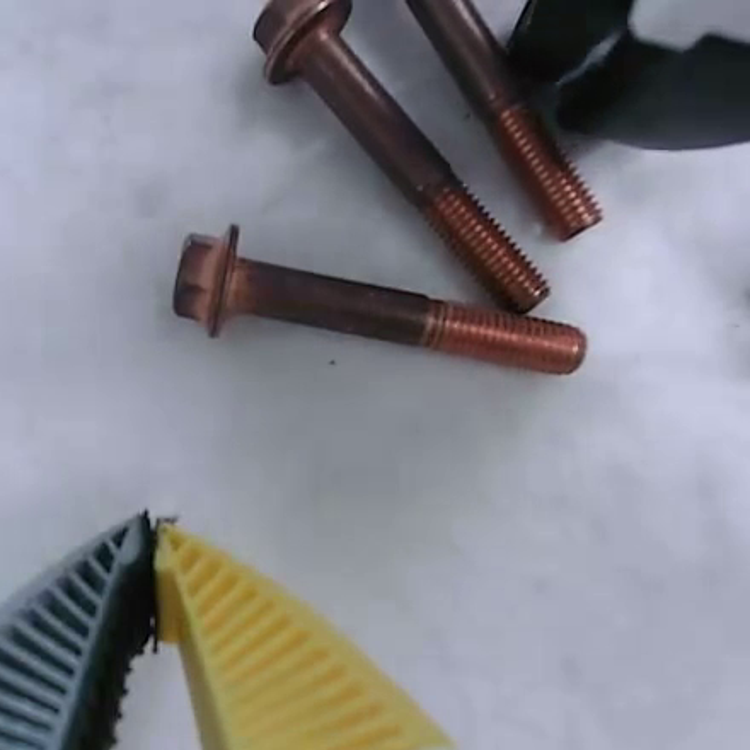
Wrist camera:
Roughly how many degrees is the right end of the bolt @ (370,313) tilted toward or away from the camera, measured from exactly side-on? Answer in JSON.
{"direction": "away", "degrees": 10}
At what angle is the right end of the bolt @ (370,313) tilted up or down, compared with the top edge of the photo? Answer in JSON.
{"direction": "down", "degrees": 11}
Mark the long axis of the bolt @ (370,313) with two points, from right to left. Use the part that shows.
(585,356) and (176,274)
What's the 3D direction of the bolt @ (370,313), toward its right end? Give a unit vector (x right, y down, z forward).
(0.96, 0.21, 0.18)
